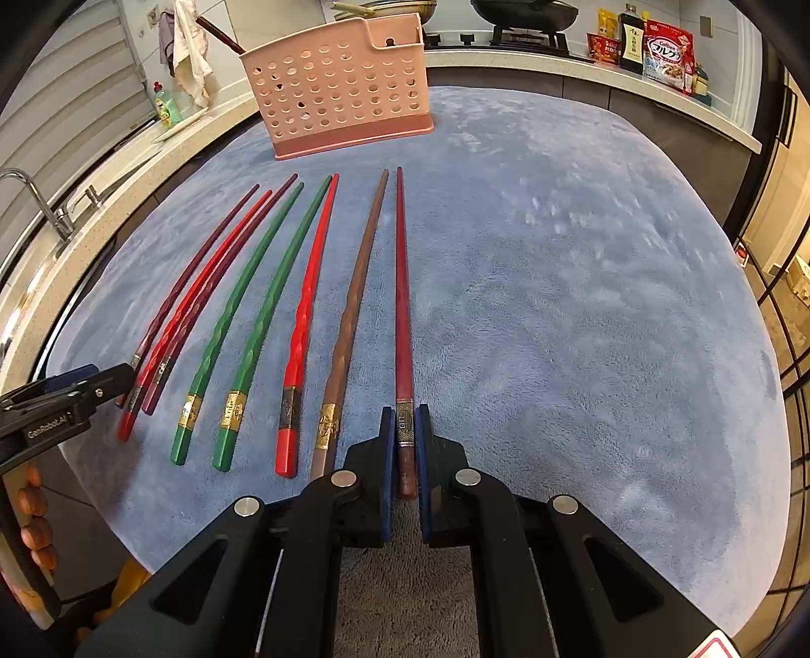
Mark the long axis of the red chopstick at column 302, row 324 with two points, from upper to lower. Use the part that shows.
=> column 337, row 173 and column 285, row 477
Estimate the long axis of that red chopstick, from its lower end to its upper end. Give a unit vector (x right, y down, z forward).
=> x=-0.05, y=-0.82, z=0.58
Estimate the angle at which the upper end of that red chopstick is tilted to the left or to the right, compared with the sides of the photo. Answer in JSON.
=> {"direction": "right", "degrees": 10}
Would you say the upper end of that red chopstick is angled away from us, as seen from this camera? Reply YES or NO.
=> YES
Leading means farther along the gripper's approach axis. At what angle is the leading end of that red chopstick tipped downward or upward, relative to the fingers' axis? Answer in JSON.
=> {"direction": "up", "degrees": 42}
